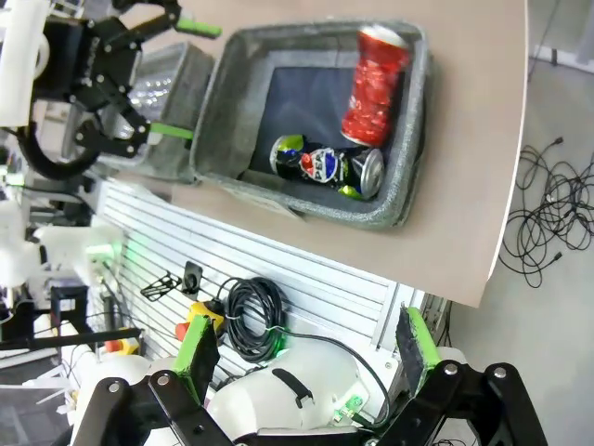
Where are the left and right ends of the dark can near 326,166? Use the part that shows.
270,153 and 382,179
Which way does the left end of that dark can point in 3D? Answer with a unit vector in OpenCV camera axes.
[-0.82, -0.28, 0.50]
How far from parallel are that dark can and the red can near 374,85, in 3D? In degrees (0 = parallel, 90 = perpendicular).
80 degrees
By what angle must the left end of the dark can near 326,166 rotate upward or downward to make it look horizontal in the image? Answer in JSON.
{"turn": "down", "degrees": 13}
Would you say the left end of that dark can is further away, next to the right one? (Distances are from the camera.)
yes
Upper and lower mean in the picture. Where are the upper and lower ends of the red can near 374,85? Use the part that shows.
386,27 and 360,144
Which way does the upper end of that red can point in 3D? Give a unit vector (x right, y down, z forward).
[0.14, -0.80, -0.58]
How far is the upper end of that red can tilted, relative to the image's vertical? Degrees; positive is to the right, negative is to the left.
13
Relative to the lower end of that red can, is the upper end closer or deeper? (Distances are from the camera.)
closer
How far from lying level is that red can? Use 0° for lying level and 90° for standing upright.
28 degrees
